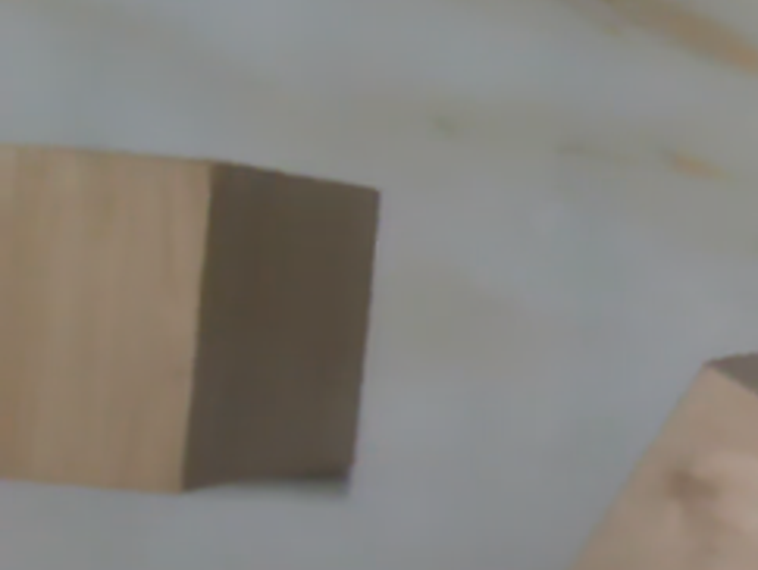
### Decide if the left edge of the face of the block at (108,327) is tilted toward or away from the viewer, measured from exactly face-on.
away

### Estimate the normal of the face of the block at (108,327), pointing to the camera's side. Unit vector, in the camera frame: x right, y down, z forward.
(-0.42, -0.03, -0.91)

